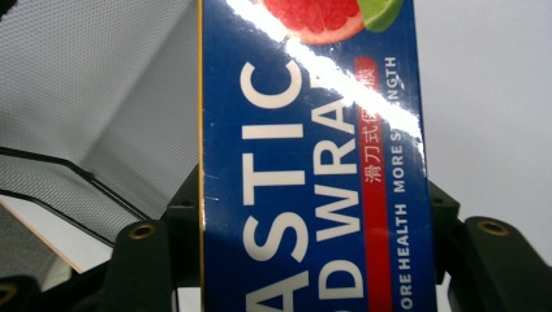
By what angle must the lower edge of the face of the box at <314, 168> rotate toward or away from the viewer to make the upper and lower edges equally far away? Turn it 1 deg away from the viewer
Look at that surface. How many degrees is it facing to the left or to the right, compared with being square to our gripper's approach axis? 2 deg left
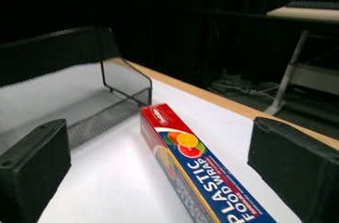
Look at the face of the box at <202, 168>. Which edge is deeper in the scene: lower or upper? Upper
